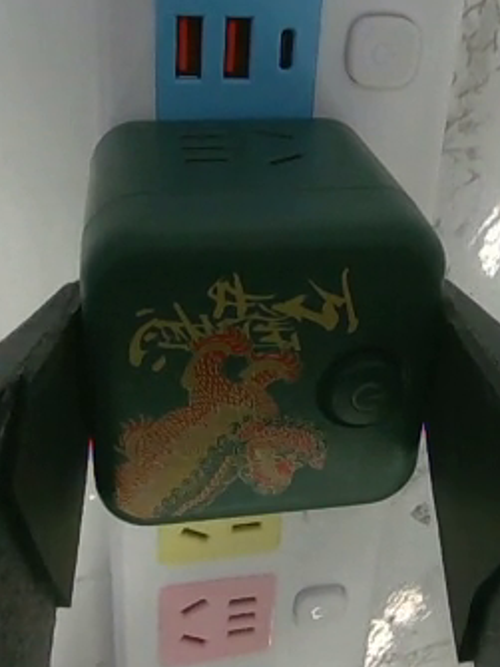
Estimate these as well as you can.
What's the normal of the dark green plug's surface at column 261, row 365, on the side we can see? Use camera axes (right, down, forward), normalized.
x=0.14, y=0.47, z=-0.87

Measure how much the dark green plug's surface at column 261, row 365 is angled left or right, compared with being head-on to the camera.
10 degrees right

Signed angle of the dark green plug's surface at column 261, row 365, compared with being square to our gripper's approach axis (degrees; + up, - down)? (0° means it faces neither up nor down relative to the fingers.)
32

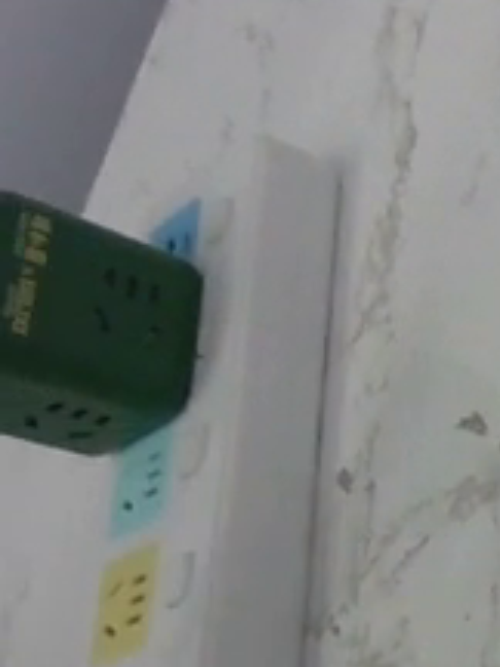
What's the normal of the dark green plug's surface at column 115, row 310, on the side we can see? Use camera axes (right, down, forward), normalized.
x=0.53, y=-0.31, z=-0.79

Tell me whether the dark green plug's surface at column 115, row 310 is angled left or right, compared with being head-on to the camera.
right

